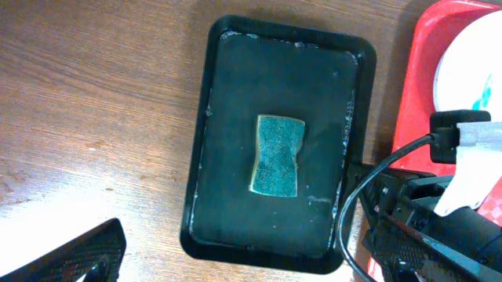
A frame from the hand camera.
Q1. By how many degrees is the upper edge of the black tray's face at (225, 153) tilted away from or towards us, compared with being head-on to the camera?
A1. 5° towards.

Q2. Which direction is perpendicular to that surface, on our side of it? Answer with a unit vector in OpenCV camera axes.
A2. [0.03, 0.03, -1.00]

